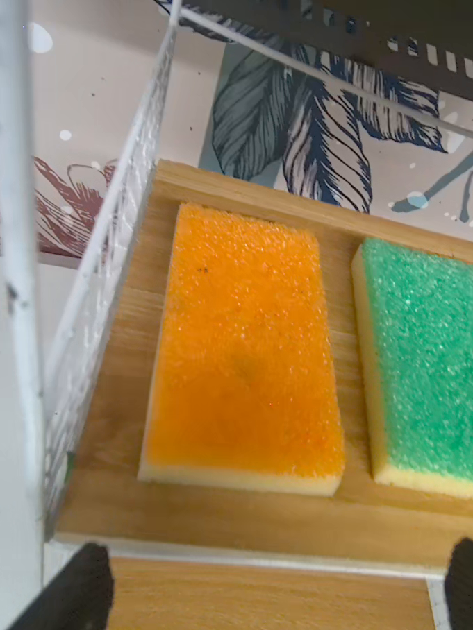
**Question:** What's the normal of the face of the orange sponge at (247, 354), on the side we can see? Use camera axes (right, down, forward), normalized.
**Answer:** [0.23, -0.59, -0.78]

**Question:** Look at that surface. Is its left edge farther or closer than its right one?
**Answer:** Closer

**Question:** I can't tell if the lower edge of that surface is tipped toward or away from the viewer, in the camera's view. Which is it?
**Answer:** Toward

